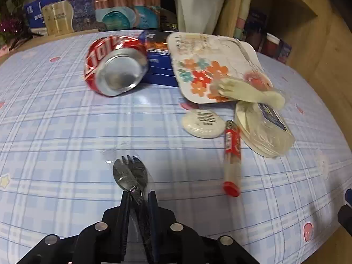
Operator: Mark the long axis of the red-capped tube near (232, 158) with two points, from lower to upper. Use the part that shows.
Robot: (229, 196) and (232, 120)
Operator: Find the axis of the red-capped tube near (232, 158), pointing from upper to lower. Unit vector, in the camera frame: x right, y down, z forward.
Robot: (-0.19, 0.76, -0.62)
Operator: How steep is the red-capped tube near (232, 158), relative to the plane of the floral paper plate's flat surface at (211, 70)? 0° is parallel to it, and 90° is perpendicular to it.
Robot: 23°
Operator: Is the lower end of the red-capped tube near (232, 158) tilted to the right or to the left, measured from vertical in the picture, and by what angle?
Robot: 2° left
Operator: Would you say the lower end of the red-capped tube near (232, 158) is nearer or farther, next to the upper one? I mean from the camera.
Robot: nearer
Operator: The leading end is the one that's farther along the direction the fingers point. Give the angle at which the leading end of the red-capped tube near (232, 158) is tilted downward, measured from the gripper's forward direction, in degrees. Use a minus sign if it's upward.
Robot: -46
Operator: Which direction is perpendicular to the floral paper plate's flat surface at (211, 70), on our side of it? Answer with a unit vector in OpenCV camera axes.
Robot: (0.17, -0.22, -0.96)
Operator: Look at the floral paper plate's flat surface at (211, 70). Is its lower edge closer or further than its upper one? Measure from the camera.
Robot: closer
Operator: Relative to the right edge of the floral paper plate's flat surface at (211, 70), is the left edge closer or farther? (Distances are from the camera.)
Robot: closer
